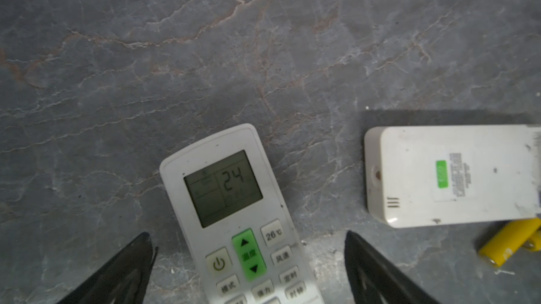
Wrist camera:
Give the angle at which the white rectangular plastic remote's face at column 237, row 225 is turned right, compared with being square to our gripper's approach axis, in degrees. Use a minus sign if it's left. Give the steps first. Normal (right, down, forward): [0.20, 0.04, -0.98]
Fingers: [-0.10, -0.55, 0.83]
Result: 6
